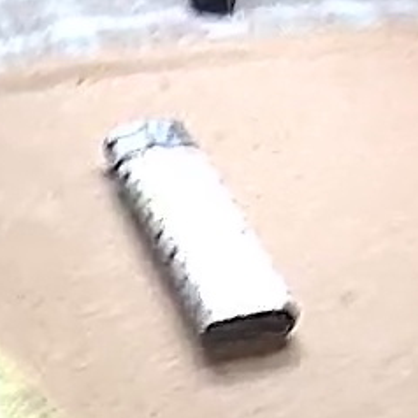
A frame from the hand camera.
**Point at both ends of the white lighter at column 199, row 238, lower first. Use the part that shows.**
column 263, row 357 and column 129, row 122

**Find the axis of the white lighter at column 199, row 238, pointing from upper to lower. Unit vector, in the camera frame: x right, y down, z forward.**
[0.32, 0.58, -0.75]

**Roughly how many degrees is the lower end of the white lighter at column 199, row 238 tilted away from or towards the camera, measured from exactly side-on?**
48 degrees towards

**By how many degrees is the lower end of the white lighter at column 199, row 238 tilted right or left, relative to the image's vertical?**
30 degrees right

